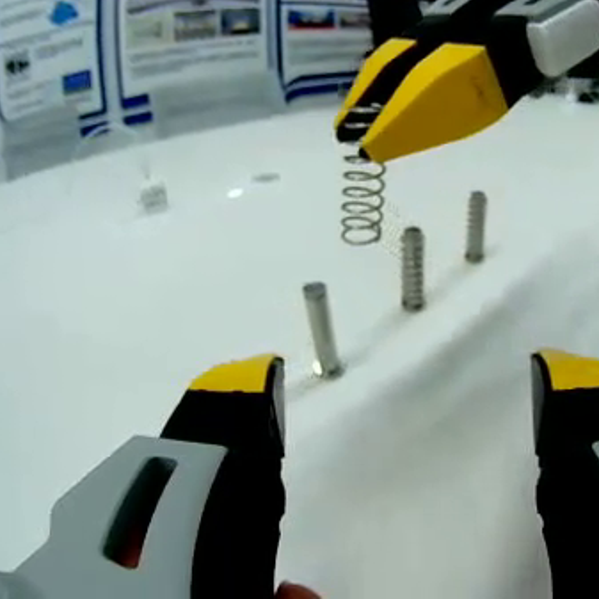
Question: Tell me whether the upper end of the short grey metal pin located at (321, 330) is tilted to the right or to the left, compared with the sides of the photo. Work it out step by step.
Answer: Ends: upper (313, 282); lower (331, 378)
Result: To the left.

